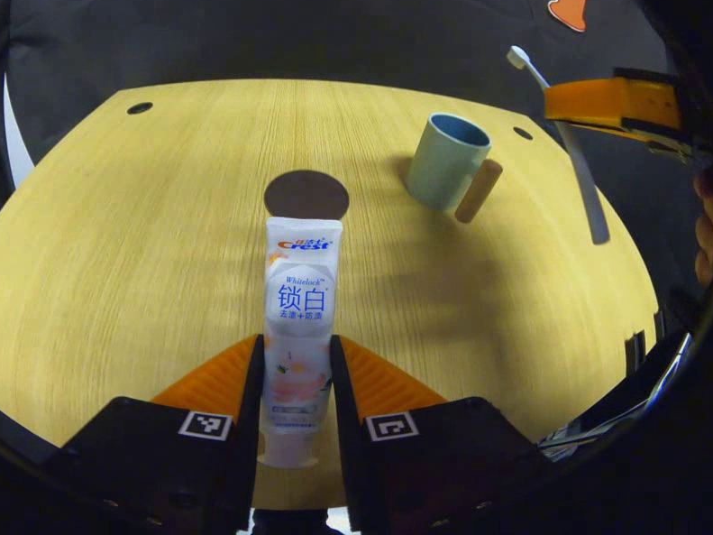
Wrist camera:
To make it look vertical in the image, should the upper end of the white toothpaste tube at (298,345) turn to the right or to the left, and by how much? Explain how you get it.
Ends: upper (304,218); lower (291,467)
Result: turn it 3 deg to the left
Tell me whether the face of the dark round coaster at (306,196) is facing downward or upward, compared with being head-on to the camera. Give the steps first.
Normal (right, down, forward): x=0.20, y=-0.47, z=-0.86
Result: upward
